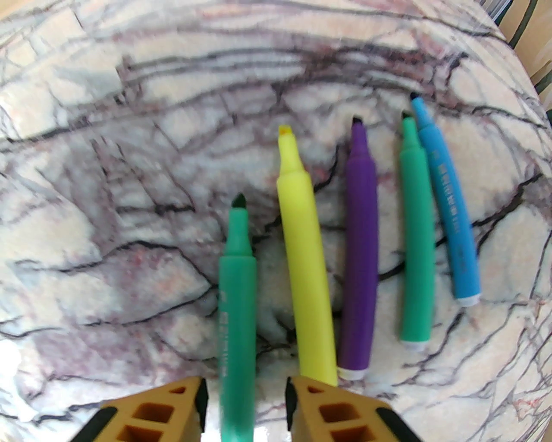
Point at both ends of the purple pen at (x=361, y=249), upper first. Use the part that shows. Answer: (x=355, y=116) and (x=350, y=380)
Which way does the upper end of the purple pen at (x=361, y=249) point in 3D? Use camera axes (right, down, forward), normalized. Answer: (0.06, -0.97, 0.22)
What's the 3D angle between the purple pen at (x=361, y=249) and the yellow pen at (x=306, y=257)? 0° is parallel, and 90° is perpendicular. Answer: 11 degrees.
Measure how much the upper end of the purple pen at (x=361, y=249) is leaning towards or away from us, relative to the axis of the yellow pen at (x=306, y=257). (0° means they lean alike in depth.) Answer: 5 degrees away.
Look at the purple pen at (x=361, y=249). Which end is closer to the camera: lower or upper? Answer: Lower.
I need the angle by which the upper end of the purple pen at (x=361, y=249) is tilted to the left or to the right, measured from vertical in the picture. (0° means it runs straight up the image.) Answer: 1 degree right.
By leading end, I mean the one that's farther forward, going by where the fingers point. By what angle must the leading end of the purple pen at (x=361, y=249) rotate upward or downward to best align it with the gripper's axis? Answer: Turn it 51 degrees down.
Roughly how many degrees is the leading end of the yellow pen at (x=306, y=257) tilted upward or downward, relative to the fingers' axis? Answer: 51 degrees up.
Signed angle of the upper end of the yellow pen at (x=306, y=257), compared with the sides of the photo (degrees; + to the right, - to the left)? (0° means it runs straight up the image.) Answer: -8
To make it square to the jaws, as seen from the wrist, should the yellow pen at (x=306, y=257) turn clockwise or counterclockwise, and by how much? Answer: Turn it 8 degrees CW.
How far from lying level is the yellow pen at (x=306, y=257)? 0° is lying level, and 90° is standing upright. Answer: 1 degree.
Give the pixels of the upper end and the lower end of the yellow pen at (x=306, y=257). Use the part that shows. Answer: (x=283, y=125) and (x=319, y=387)
